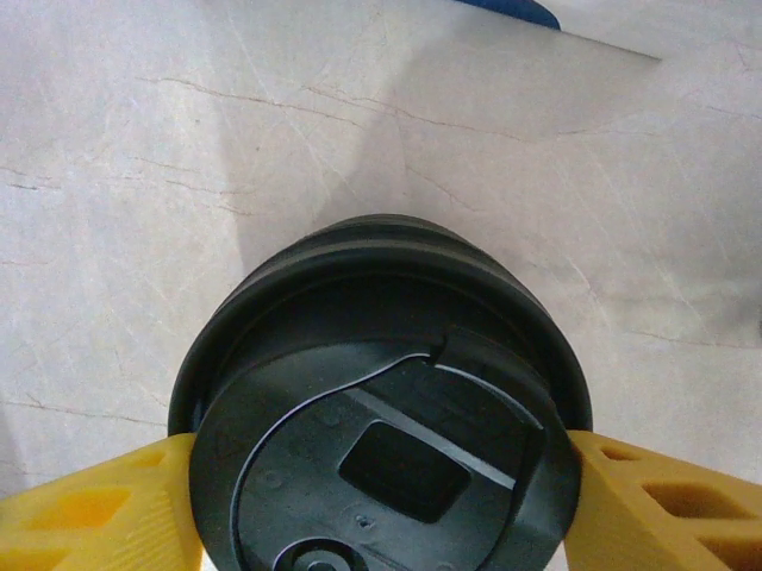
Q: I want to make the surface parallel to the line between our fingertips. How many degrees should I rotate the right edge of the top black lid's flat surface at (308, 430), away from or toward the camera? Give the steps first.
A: Normal (right, down, forward): (-0.01, 0.27, -0.96)
Line between the fingertips: (1.00, -0.01, 0.00)
Result: turn it 1° away from the camera
